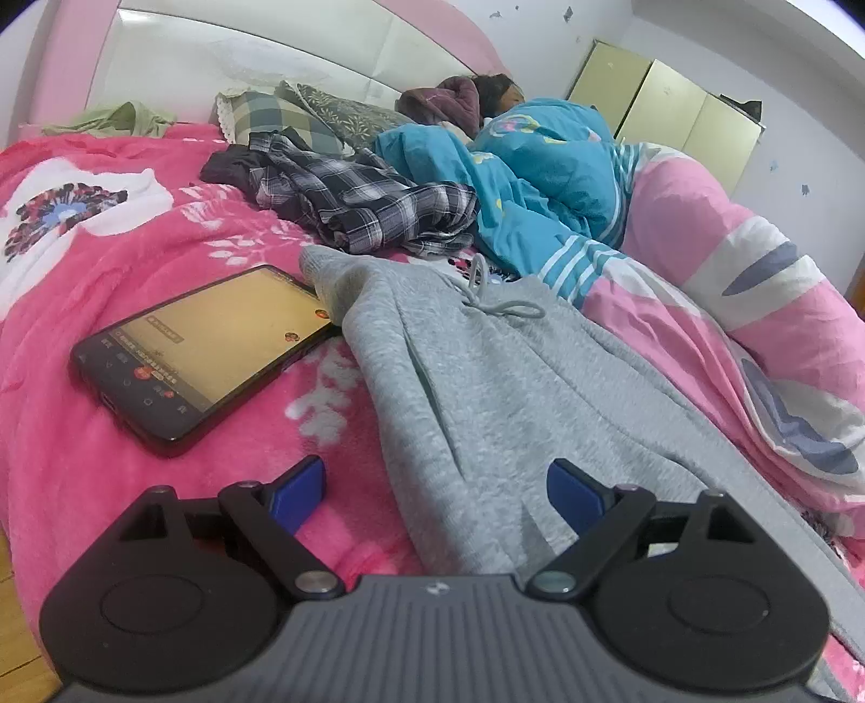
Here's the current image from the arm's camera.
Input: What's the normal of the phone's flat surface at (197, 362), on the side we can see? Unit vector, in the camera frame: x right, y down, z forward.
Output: (0.43, -0.78, -0.45)
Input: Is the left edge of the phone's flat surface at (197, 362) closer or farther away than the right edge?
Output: Closer
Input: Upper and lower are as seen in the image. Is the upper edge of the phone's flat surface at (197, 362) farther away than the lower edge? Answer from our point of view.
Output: Yes
